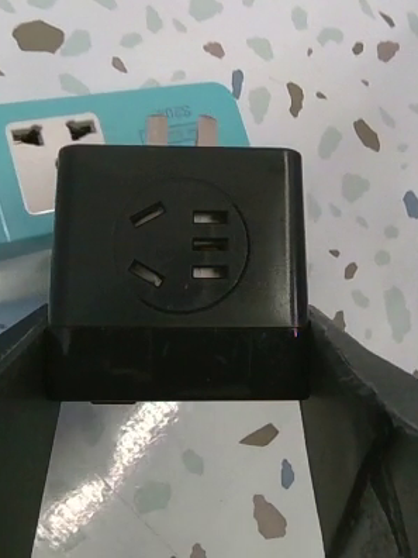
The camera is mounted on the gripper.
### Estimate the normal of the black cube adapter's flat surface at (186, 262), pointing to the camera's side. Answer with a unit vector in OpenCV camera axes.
(0.08, -0.11, -0.99)

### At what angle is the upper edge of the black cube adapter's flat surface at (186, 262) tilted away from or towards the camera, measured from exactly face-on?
Away from the camera by 8°.

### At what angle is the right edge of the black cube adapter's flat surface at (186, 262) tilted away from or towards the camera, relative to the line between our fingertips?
Away from the camera by 4°.

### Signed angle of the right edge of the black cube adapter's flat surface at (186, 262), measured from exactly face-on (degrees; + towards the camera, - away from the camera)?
-2

